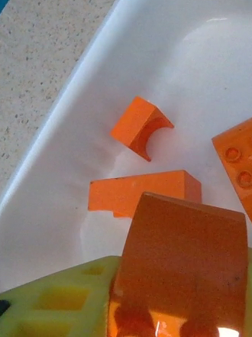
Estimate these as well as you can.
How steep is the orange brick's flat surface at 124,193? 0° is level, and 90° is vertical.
3 degrees
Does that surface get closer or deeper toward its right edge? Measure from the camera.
closer
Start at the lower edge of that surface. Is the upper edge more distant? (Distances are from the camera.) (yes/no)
yes
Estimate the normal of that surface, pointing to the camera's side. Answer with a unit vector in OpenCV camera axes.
[-0.56, -0.26, -0.79]
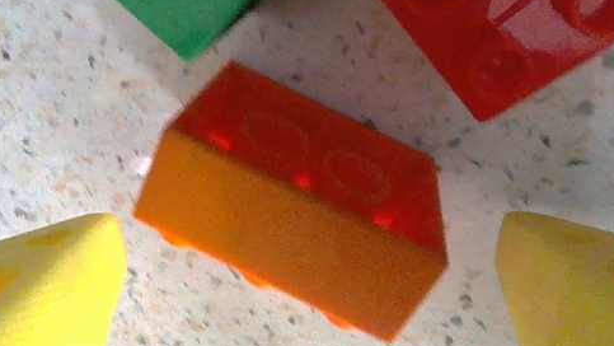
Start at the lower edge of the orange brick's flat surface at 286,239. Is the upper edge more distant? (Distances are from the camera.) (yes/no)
no
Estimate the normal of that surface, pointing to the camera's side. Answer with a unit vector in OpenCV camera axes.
[-0.14, 0.44, -0.89]
